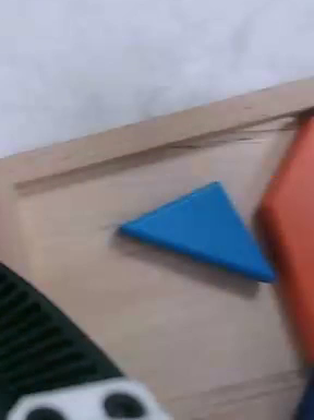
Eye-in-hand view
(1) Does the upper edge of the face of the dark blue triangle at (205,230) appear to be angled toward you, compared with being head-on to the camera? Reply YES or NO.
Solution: NO
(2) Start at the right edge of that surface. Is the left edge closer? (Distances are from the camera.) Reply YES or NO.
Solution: YES
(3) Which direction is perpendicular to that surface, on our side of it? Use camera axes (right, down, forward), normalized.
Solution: x=0.27, y=-0.25, z=-0.93
